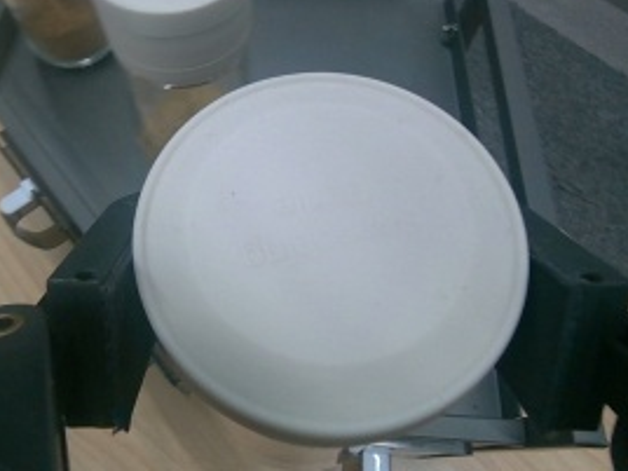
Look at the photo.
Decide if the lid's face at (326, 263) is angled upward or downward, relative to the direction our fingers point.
up
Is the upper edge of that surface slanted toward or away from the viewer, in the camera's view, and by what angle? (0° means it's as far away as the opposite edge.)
away by 19 deg
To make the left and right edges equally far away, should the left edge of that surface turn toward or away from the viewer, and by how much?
turn it away from the viewer by 8 deg
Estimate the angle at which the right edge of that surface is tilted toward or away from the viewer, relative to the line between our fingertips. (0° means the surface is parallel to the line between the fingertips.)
away by 1 deg
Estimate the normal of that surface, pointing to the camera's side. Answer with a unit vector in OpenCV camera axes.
(0.10, -0.37, -0.92)
